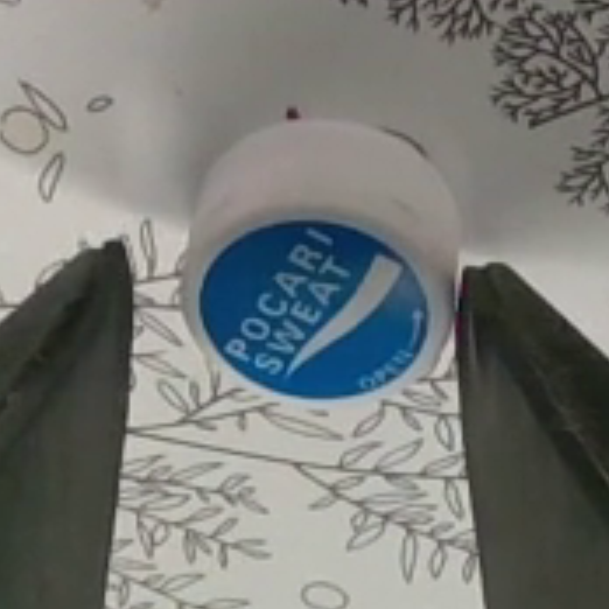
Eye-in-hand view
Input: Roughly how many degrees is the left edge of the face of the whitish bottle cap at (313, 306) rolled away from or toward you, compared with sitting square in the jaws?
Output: Away by 5°.
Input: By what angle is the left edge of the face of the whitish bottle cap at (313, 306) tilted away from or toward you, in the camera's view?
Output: Away by 6°.
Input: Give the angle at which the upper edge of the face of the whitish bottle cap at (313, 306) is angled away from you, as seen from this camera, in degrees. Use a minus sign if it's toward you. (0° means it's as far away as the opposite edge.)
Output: -30
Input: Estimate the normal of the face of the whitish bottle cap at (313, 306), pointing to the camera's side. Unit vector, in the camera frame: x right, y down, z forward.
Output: x=-0.09, y=0.50, z=-0.86
